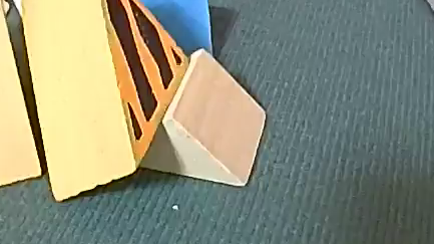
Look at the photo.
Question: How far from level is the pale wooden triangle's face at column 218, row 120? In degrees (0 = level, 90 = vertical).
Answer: 46 deg.

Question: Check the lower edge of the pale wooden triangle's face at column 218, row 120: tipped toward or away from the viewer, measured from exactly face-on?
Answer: Toward.

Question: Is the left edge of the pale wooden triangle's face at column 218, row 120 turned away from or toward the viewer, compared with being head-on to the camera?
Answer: Toward.

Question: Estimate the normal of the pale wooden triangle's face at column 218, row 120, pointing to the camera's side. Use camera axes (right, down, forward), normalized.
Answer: [0.71, -0.37, -0.60]

